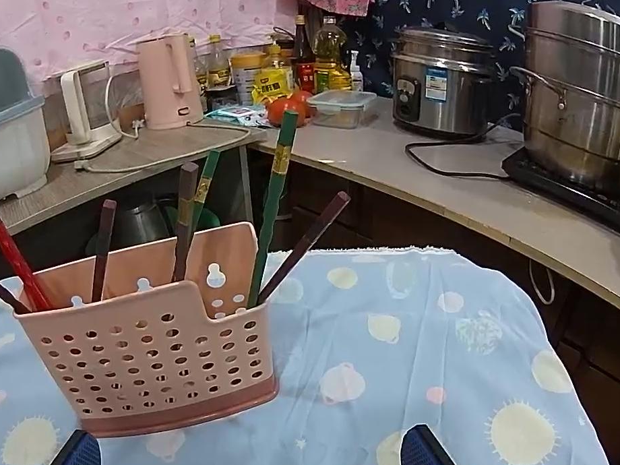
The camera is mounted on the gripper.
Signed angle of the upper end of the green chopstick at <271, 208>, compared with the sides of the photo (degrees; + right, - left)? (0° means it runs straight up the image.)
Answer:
12
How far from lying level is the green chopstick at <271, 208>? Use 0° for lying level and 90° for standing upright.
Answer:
74°
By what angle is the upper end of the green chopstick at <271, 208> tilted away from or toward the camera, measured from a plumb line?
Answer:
1° toward
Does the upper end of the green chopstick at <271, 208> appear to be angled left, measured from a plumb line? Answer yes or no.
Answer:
no
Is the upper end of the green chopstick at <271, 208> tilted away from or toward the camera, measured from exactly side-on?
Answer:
toward
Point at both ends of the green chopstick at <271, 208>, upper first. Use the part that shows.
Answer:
<291, 110> and <251, 308>
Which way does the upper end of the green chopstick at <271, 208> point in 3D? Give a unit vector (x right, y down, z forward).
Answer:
(0.23, -0.85, -0.47)
